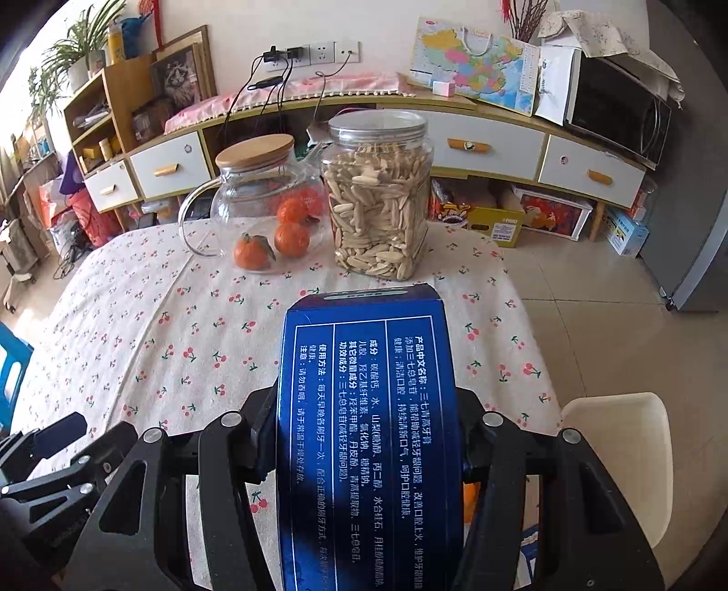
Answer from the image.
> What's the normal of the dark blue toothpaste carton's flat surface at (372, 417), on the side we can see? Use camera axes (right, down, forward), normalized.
x=-0.07, y=-0.48, z=-0.87
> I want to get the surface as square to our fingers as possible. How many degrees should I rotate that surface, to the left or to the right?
Turn it 5 degrees right
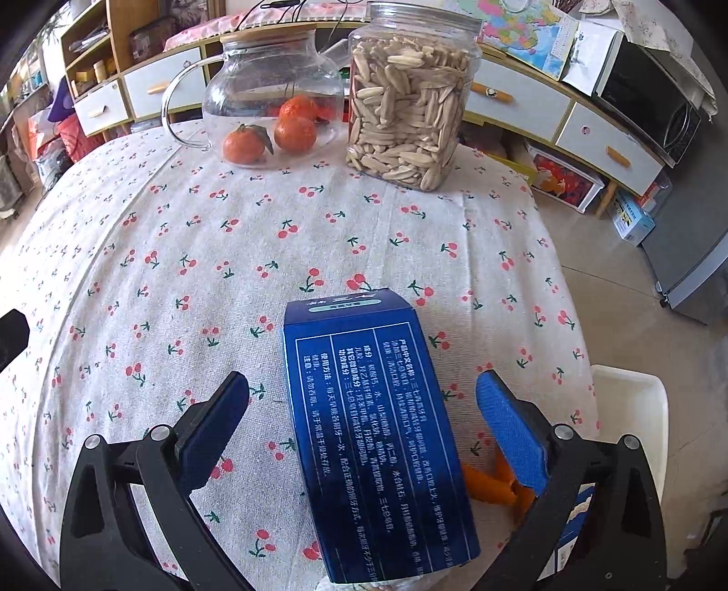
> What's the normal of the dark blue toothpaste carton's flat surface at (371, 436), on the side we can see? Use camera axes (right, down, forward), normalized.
x=0.07, y=-0.51, z=-0.86
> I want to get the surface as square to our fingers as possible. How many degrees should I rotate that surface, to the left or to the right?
Turn it 6 degrees left
